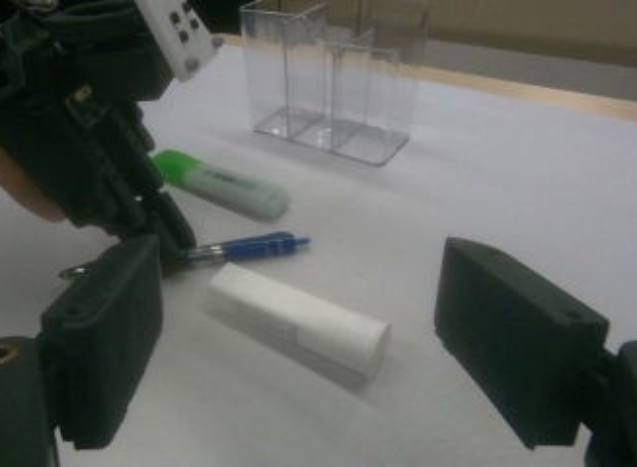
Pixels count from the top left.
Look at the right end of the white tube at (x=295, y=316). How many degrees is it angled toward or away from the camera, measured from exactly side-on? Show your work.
Ends: right (x=384, y=354); left (x=211, y=279)
Axis, left to right (right, down, forward): [0.88, 0.28, -0.39]
Result: 23 degrees toward.
